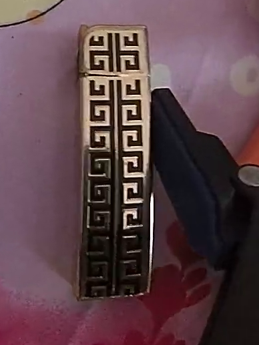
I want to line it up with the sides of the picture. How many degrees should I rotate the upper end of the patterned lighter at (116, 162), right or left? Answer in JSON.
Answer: {"turn": "none", "degrees": 0}
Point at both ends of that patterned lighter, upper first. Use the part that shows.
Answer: (111, 24) and (113, 299)
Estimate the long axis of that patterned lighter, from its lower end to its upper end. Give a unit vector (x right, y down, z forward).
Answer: [-0.03, -1.00, -0.01]
